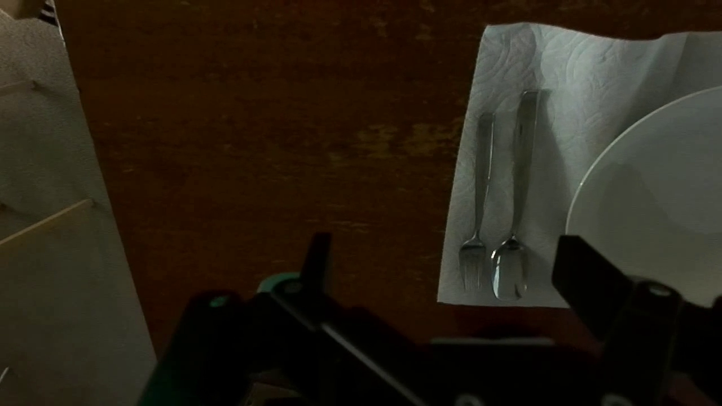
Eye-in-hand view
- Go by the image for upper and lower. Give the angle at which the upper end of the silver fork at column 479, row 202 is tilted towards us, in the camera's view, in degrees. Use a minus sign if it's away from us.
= 28
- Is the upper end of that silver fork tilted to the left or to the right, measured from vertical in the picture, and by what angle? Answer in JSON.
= {"direction": "right", "degrees": 7}
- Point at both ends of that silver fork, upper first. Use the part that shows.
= column 489, row 113 and column 468, row 290
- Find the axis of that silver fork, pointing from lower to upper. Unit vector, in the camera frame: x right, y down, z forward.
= (-0.03, -0.89, -0.46)
